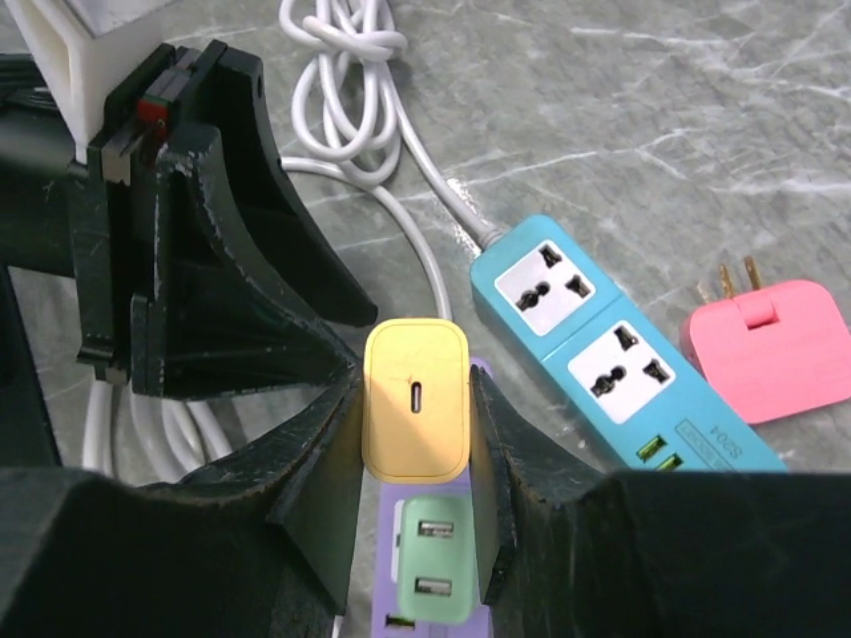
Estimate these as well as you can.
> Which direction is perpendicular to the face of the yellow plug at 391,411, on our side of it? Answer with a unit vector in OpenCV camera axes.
x=-0.07, y=-0.30, z=-0.95
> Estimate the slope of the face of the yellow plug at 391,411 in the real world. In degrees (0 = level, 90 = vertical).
7 degrees
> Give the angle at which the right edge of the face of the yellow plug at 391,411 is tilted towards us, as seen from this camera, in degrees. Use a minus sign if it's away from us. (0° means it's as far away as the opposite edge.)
8
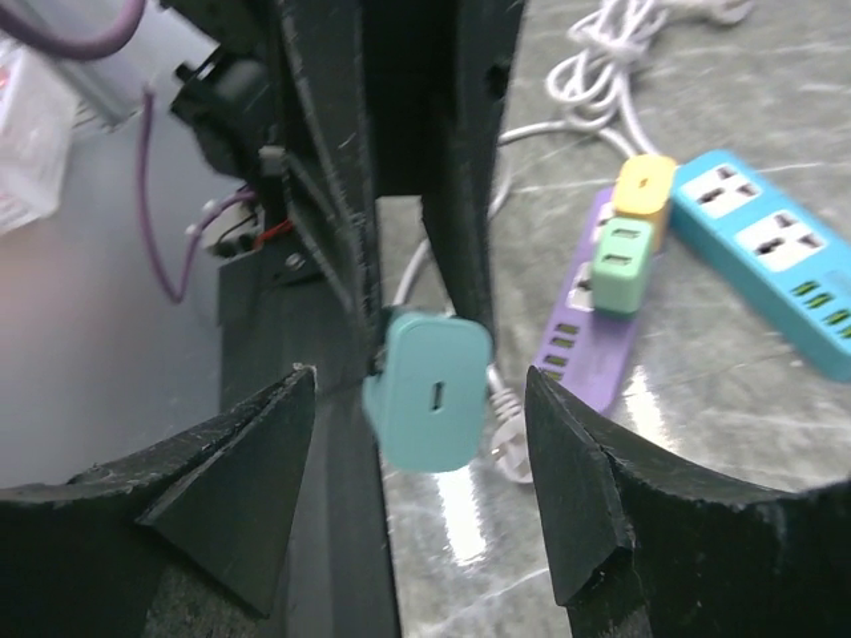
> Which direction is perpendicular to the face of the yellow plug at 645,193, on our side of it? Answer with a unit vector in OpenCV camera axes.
x=-0.32, y=-0.50, z=-0.81
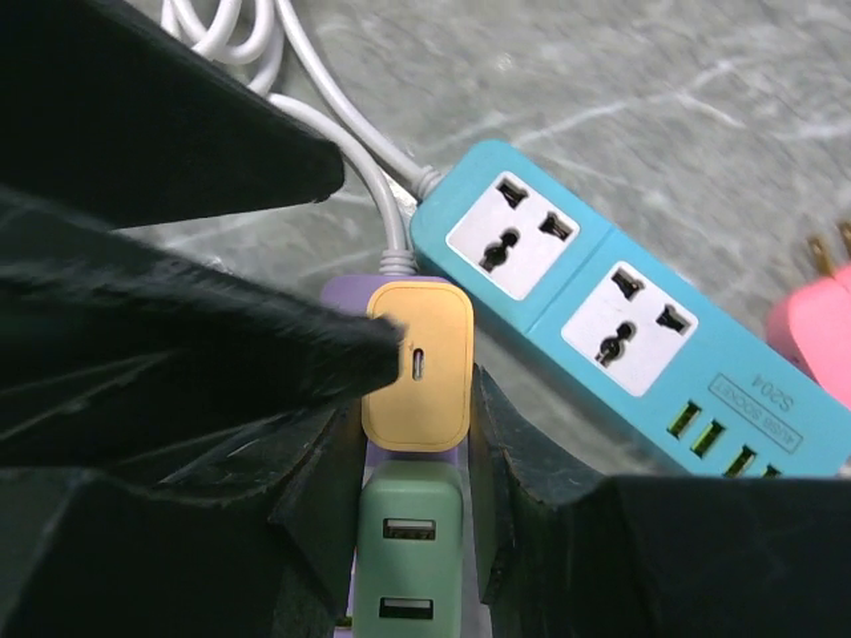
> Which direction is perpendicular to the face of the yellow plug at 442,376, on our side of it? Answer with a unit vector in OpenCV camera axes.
x=-0.03, y=-0.10, z=-0.99
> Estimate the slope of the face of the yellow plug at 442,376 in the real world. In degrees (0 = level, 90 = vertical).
2 degrees
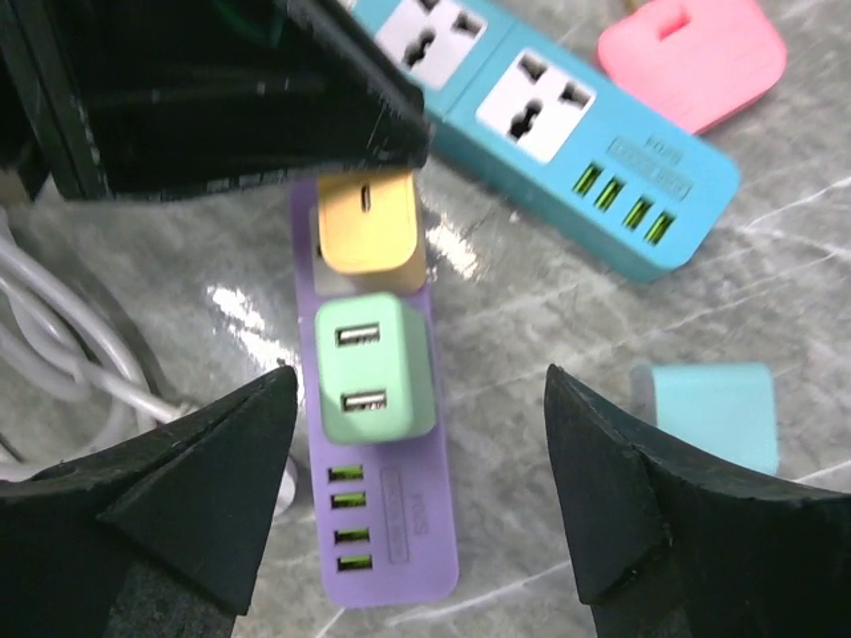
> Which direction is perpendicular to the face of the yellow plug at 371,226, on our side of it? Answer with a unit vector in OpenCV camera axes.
x=-0.15, y=-0.01, z=-0.99
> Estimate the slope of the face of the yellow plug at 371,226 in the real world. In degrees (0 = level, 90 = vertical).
7 degrees
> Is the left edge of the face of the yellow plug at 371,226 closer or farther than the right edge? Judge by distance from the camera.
Farther
